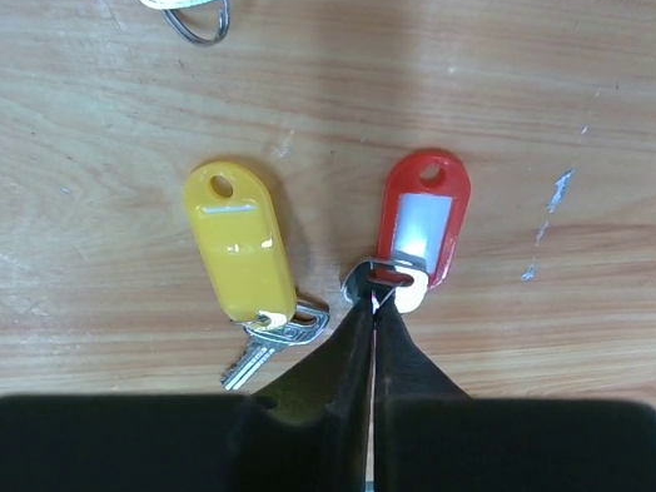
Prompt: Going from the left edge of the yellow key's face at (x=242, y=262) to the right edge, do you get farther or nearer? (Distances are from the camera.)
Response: nearer

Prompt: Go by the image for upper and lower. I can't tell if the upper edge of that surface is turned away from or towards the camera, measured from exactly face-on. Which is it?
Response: towards the camera

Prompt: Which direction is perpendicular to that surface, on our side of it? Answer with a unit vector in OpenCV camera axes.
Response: (-0.15, 0.50, -0.85)

